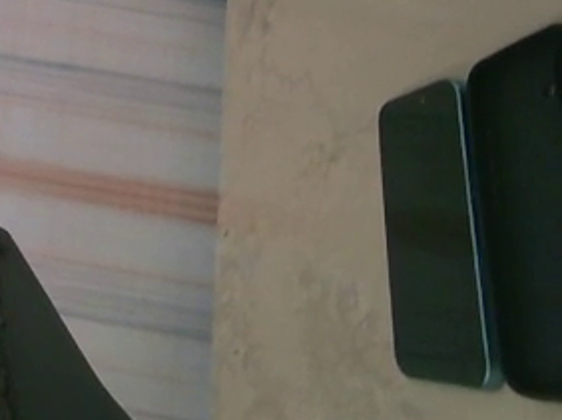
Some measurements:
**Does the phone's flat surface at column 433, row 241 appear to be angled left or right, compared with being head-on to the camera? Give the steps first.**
Normal (right, down, forward): (-0.91, -0.10, -0.41)
Result: left

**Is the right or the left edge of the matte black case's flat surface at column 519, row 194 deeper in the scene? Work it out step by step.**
Normal (right, down, forward): (-0.89, -0.10, -0.44)
Result: left

